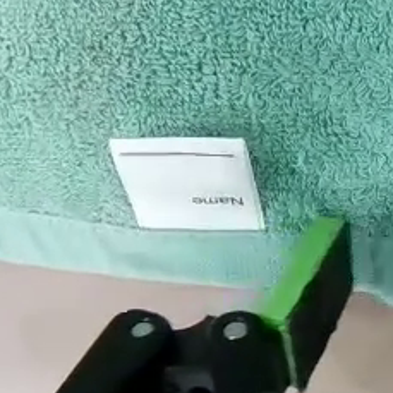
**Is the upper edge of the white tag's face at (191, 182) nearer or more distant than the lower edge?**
nearer

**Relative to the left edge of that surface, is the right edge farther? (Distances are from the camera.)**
no

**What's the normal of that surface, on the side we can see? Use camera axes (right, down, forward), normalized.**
x=-0.24, y=0.44, z=-0.86

